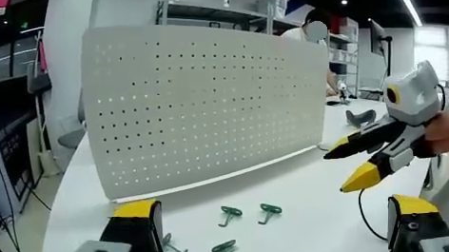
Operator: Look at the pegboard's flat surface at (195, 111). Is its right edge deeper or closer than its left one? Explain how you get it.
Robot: Normal (right, down, forward): x=0.44, y=0.24, z=-0.86
Result: Deeper.
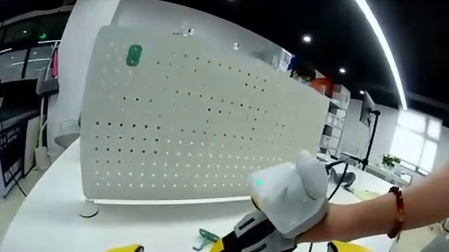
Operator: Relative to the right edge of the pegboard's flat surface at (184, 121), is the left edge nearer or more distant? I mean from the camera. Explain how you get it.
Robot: Normal (right, down, forward): x=0.45, y=0.19, z=-0.88
Result: Nearer.
